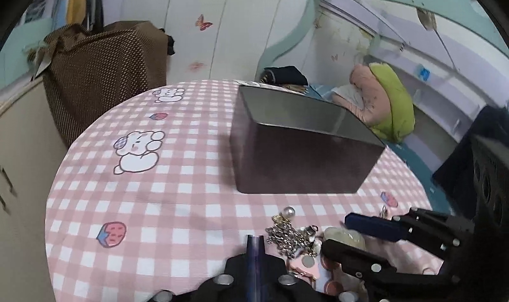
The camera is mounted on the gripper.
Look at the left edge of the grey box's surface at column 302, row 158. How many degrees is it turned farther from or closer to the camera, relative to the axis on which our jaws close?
10 degrees closer to the camera.
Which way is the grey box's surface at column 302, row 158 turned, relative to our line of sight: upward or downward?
Downward.
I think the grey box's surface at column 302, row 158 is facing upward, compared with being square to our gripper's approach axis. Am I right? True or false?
False.
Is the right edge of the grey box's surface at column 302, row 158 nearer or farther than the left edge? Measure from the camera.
Farther.
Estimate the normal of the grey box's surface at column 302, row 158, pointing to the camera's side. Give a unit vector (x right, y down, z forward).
(0.17, 0.58, -0.80)
